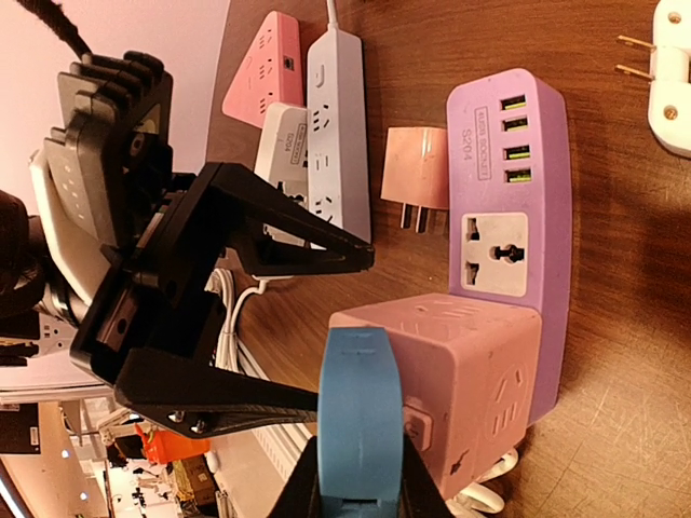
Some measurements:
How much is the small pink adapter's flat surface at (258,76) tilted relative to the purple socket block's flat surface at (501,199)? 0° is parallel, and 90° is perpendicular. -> 10 deg.
